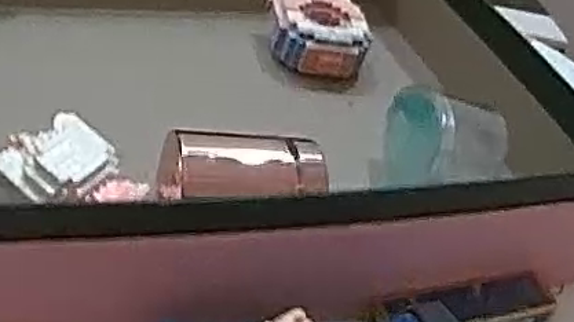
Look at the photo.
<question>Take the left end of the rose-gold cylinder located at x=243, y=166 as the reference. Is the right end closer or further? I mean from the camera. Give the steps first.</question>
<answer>Ends: right x=328, y=168; left x=157, y=163
Axis, left to right (right, down, forward): (0.93, 0.03, 0.37)
Result: Further.</answer>
